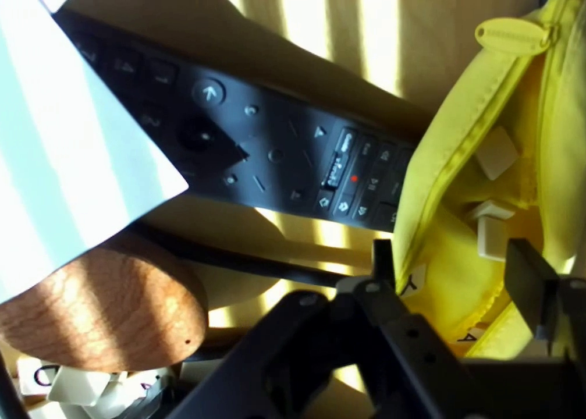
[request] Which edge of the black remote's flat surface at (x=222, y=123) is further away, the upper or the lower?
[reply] the lower edge
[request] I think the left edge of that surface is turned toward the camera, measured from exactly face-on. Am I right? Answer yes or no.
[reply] yes
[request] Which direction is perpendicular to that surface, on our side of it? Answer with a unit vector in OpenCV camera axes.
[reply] [0.29, 0.42, -0.86]
